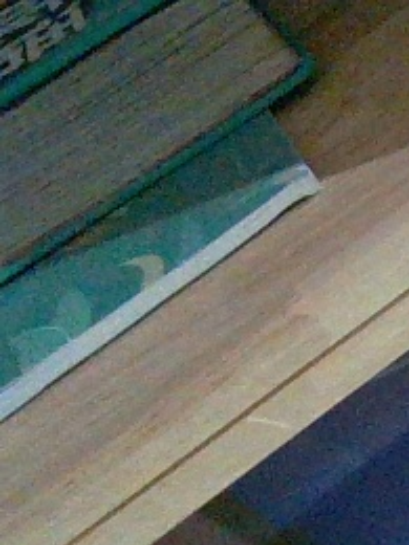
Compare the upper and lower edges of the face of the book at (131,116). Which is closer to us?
The upper edge.
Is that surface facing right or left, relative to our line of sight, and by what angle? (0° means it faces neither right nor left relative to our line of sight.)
5° right.
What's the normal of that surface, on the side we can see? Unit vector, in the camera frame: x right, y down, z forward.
(0.14, 0.46, -0.88)
